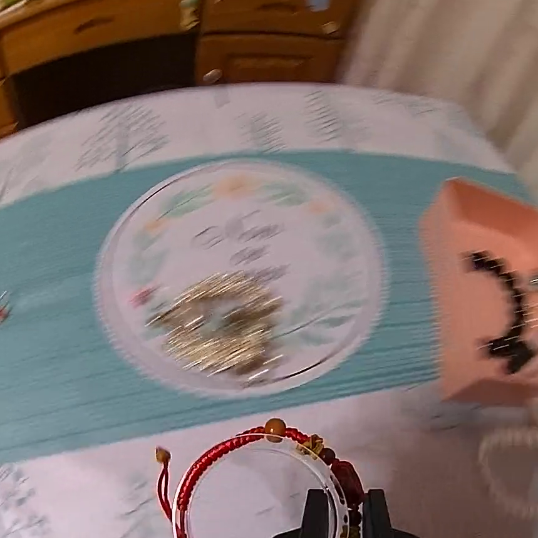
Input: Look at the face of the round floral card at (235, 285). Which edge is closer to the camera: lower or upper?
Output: the lower edge
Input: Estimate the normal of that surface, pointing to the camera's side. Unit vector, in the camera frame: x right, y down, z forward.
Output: x=0.09, y=-0.58, z=-0.81
